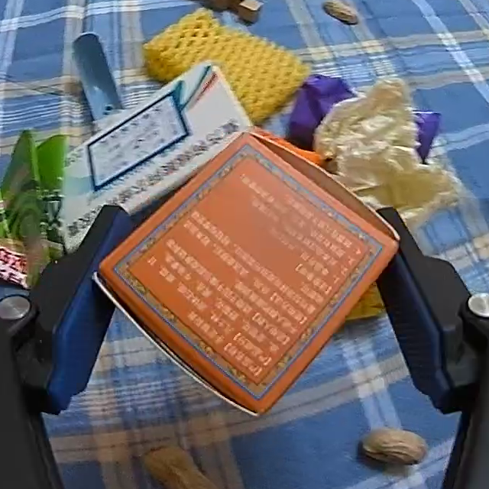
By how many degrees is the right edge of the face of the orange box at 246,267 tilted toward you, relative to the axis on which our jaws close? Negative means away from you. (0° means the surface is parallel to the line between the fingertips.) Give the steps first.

Normal (right, down, forward): x=0.08, y=-0.29, z=-0.96
Line between the fingertips: x=1.00, y=0.01, z=-0.01
Result: -5

